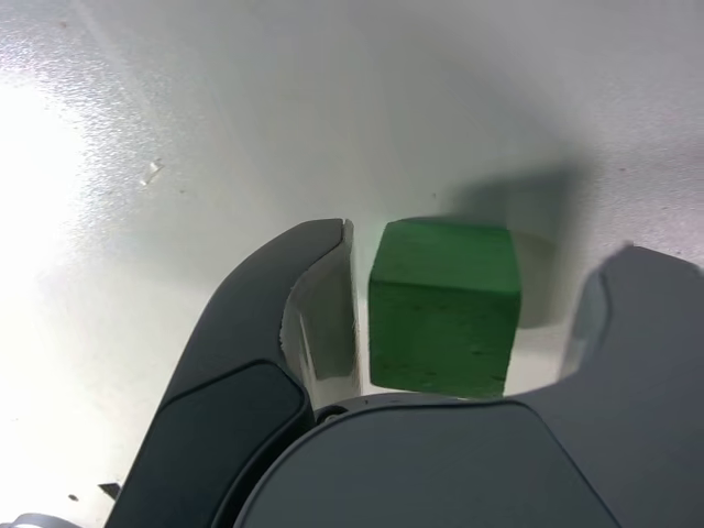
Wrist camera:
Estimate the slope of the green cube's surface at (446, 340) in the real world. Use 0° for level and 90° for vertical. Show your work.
Normal (right, down, forward): x=-0.18, y=0.41, z=-0.89
Up: x=-0.22, y=0.50, z=-0.84
Result: 7°
